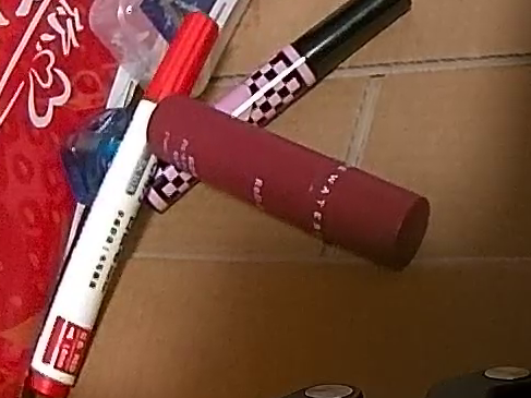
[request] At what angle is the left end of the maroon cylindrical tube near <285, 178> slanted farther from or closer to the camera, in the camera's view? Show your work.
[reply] Ends: left <151, 114>; right <422, 239>
Axis, right to left (right, down, forward): x=-0.78, y=-0.35, z=0.52
Result: 32° farther
